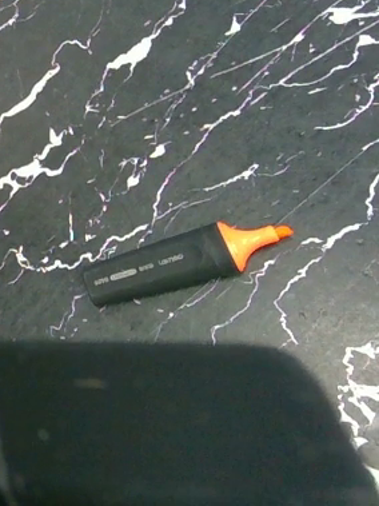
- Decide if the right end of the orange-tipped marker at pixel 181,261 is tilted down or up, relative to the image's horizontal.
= up
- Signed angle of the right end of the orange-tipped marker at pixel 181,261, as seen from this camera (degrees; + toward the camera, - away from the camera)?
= 6
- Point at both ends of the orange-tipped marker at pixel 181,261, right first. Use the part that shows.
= 292,230 and 87,288
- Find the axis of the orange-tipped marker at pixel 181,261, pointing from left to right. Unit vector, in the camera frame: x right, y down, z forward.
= (0.93, -0.34, -0.09)
